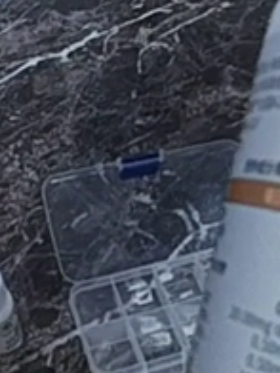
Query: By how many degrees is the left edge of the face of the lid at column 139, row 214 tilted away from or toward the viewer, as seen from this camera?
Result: Away by 5 deg.
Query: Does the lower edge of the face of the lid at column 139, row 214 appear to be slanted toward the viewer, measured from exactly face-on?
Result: Yes.
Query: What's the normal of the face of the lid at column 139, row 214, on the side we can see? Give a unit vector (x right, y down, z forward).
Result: x=-0.05, y=-0.74, z=-0.67
